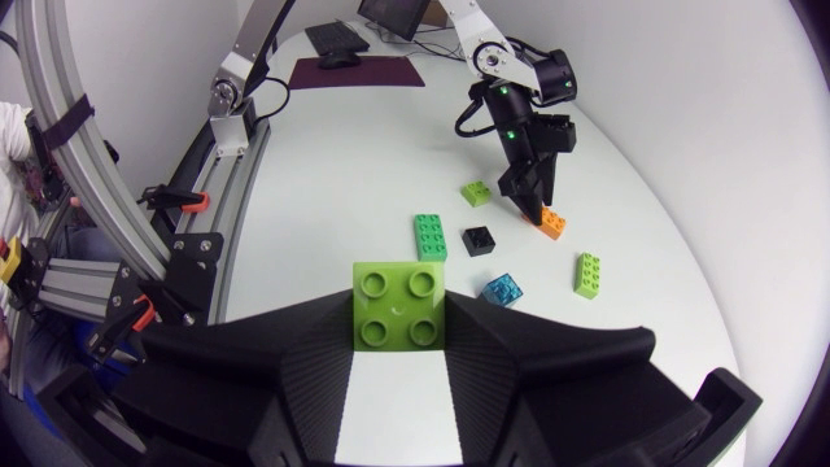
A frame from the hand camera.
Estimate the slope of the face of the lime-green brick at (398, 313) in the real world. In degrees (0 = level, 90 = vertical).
31°
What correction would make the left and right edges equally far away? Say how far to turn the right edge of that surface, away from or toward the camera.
0°
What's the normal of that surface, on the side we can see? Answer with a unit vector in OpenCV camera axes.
x=0.05, y=-0.13, z=-0.99
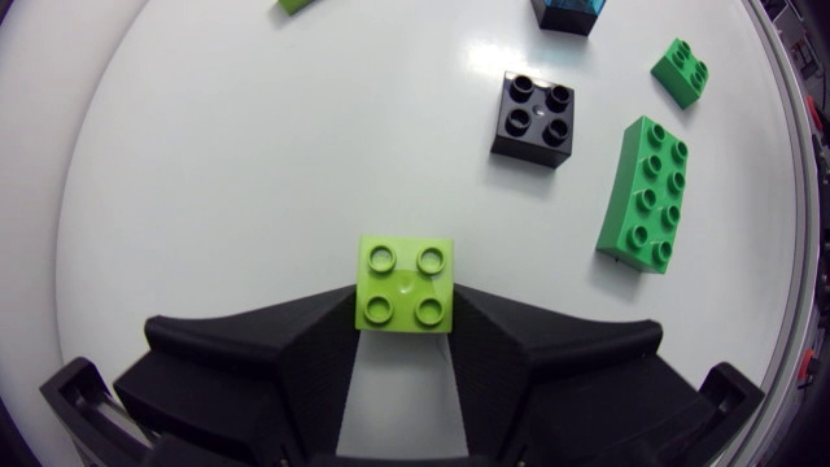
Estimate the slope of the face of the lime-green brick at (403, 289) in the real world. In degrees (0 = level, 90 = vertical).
15°
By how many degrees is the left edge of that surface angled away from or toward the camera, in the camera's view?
0°
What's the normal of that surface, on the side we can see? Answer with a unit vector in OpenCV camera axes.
x=0.03, y=-0.27, z=-0.96
